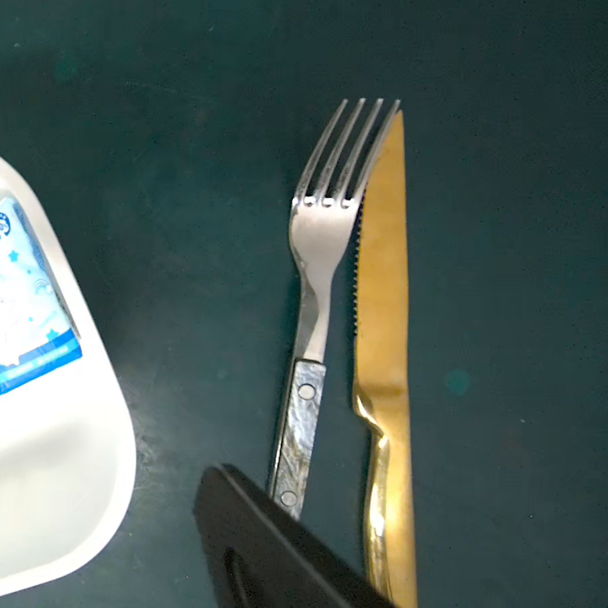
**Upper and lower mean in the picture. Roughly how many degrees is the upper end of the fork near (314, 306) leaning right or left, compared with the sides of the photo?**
right by 8°

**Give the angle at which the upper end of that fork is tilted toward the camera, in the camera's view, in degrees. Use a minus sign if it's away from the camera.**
4

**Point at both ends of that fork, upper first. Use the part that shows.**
(345, 99) and (283, 513)

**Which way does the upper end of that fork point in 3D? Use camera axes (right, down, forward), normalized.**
[0.16, -0.99, -0.06]

